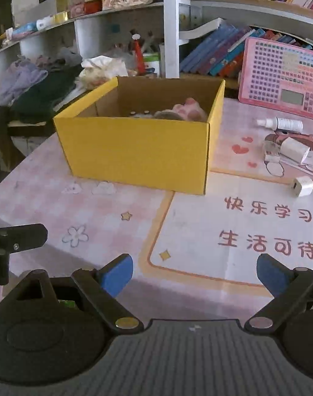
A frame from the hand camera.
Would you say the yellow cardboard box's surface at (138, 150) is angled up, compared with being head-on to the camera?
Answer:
No
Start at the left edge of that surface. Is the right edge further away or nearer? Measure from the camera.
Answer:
Nearer
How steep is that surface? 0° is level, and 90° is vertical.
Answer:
90°
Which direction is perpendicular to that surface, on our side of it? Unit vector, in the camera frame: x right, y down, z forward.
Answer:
[-0.30, 0.70, -0.65]
